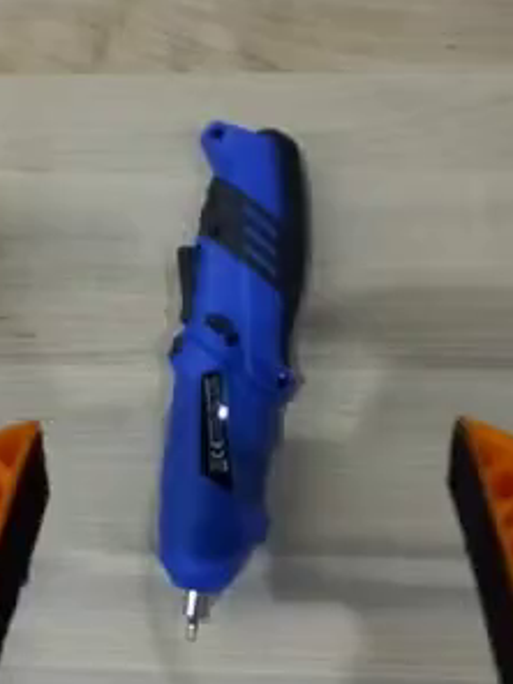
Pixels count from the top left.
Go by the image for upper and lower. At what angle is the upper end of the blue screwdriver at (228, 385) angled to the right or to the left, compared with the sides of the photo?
9° to the right
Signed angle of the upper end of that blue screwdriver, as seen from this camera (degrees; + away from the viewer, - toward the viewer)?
2
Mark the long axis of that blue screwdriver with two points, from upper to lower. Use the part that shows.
(269, 129) and (188, 638)
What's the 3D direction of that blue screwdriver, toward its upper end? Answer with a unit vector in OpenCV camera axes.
[0.16, -0.98, 0.09]
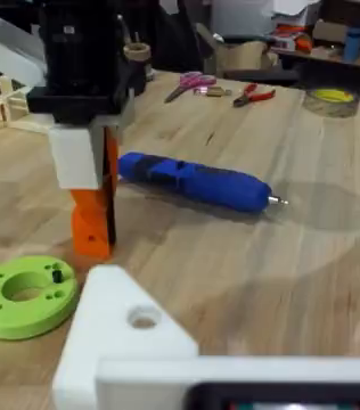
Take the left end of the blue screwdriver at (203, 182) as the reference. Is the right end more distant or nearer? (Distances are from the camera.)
Nearer
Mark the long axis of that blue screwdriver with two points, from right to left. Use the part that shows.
(287, 204) and (118, 160)
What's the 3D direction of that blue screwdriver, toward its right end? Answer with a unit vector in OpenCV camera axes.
[0.88, 0.26, -0.39]
